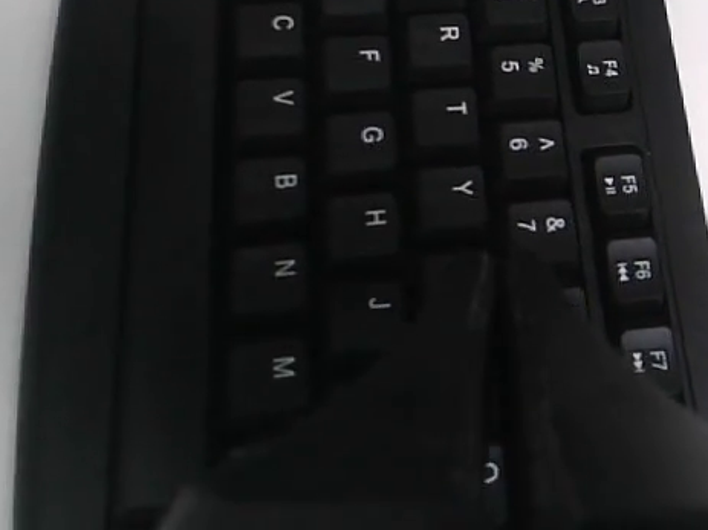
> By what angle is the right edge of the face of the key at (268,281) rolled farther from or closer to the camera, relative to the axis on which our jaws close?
5° farther
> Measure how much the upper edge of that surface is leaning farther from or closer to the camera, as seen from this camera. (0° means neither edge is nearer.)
8° farther
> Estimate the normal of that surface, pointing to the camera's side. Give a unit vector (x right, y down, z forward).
x=-0.06, y=-0.15, z=-0.99
